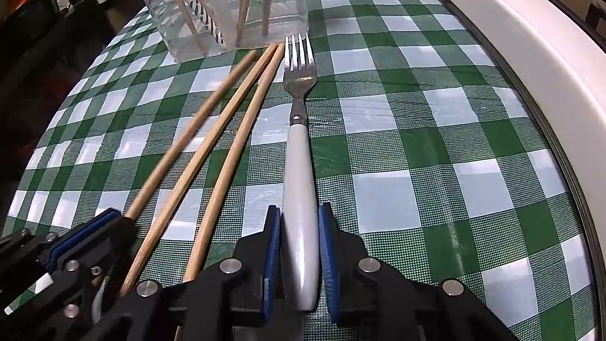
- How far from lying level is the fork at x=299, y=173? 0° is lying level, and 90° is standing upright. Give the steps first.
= Ends: upper x=299, y=34; lower x=300, y=310
Axis, lower to upper (right, down, forward): (-0.01, -0.80, 0.59)
Up: (-0.14, -0.54, -0.83)
Result: 3 deg
